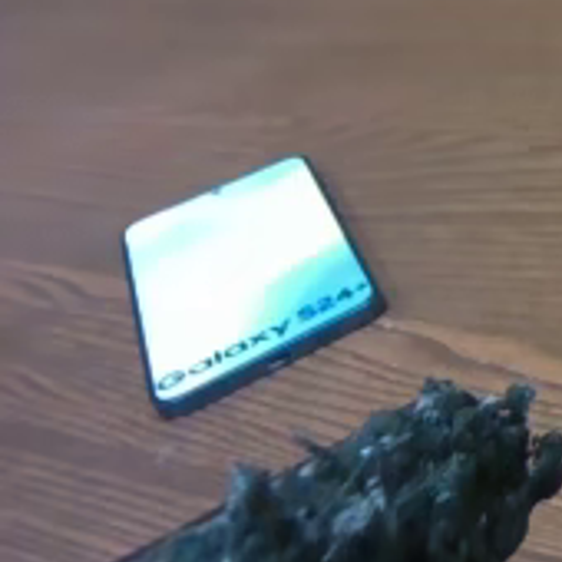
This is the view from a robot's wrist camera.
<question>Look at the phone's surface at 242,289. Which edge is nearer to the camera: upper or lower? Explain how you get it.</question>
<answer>Normal (right, down, forward): (-0.45, -0.76, -0.48)
Result: Lower.</answer>
